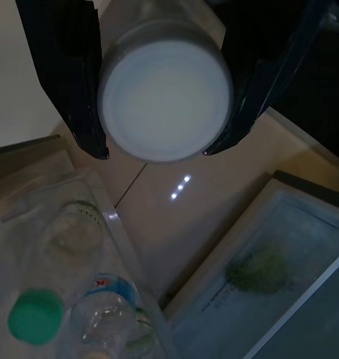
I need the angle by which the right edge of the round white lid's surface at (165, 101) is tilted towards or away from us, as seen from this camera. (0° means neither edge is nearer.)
6 deg away
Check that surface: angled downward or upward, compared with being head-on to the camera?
down
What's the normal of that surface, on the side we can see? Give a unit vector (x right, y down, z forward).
x=0.09, y=0.62, z=-0.78
